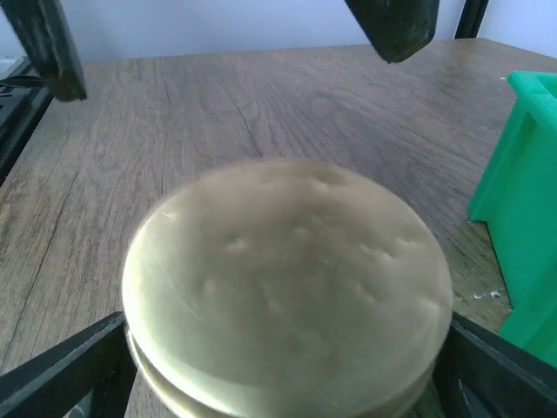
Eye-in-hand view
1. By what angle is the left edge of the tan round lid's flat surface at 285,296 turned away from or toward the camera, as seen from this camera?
Toward by 2°
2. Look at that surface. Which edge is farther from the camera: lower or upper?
Upper
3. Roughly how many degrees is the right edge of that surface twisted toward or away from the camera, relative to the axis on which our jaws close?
Away by 1°
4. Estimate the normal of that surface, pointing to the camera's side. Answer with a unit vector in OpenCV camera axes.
(0.01, -0.74, -0.67)
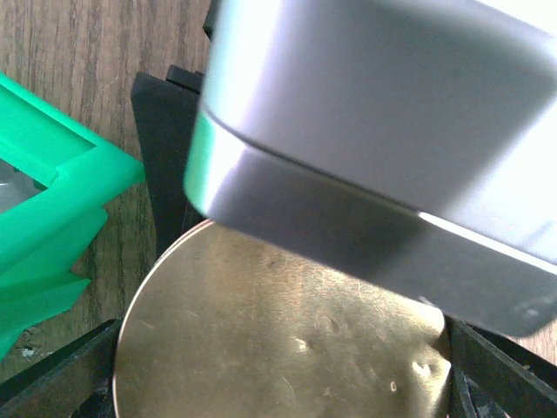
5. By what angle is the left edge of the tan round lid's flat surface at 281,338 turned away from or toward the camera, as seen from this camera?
Toward by 4°
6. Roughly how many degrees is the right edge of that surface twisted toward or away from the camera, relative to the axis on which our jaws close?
Away by 4°
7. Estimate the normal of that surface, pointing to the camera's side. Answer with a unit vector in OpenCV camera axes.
(0.06, -0.02, -1.00)
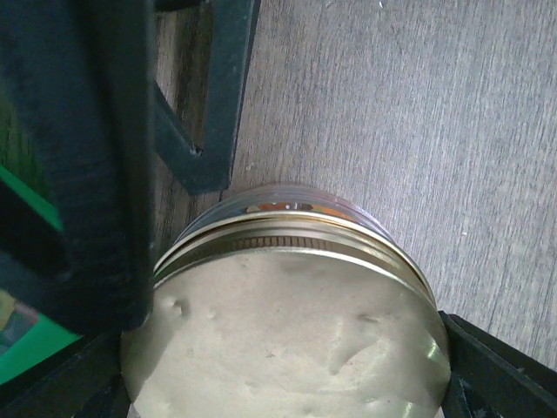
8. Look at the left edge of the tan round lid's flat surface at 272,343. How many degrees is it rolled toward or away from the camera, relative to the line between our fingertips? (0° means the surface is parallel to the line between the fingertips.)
Away by 1°
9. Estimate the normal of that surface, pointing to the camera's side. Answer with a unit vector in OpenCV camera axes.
(-0.03, 0.34, -0.94)
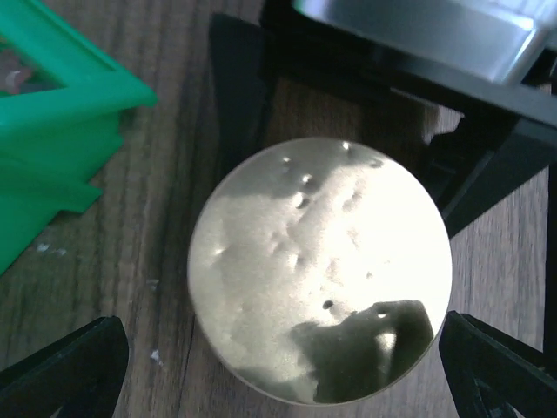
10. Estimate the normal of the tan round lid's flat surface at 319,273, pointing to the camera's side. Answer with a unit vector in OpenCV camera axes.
(0.04, -0.15, -0.99)
